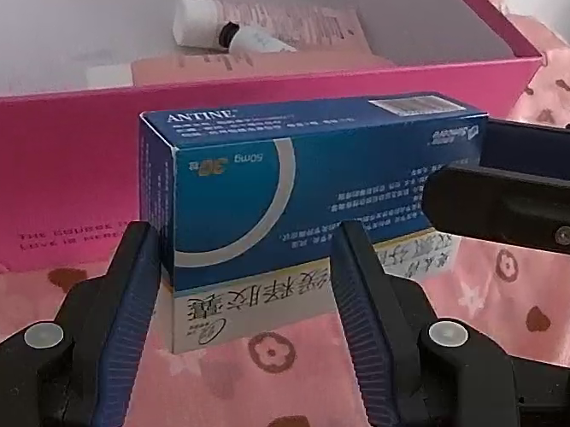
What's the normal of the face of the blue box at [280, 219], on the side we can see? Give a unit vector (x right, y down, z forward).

x=0.50, y=0.44, z=-0.75

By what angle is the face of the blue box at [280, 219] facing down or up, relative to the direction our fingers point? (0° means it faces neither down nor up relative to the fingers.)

2° down

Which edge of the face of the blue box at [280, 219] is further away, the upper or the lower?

lower

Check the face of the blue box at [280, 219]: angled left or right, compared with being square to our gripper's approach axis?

right

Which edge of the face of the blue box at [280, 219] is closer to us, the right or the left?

left

